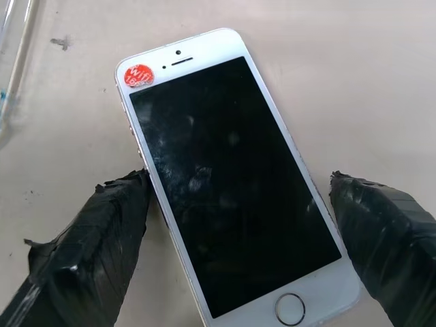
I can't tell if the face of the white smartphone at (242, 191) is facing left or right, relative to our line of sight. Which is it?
right
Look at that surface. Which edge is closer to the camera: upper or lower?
lower
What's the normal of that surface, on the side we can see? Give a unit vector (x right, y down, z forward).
x=0.08, y=-0.29, z=-0.95
